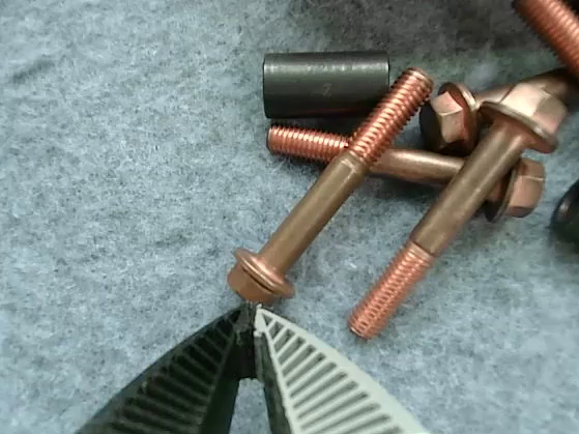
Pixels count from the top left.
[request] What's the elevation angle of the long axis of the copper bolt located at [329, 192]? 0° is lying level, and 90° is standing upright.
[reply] 6°.
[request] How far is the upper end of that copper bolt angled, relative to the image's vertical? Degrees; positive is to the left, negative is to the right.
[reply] -38
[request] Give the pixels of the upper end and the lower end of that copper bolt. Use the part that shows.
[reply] [424, 72] and [245, 298]
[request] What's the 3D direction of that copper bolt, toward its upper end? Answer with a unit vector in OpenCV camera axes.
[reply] (0.62, -0.79, -0.01)
